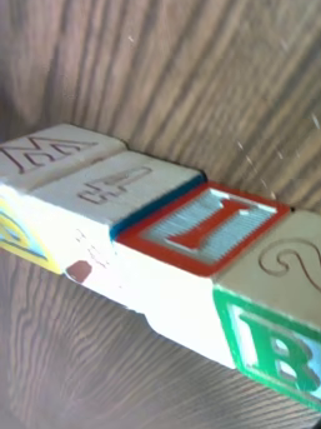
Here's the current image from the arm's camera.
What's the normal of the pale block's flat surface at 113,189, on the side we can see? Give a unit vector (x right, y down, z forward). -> [-0.24, -0.81, -0.53]
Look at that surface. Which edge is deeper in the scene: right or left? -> Left.
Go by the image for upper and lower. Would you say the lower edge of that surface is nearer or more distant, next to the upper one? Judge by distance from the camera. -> Nearer.
